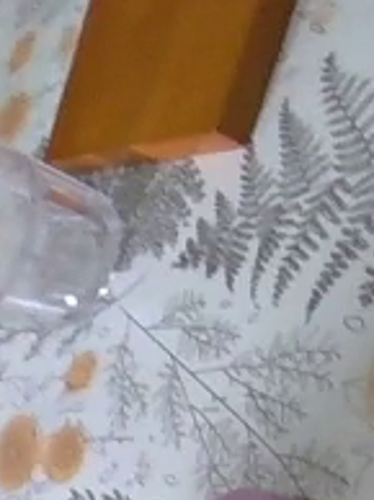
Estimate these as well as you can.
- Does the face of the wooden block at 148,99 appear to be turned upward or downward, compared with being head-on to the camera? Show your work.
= Normal (right, down, forward): x=-0.72, y=-0.29, z=-0.63
Result: upward
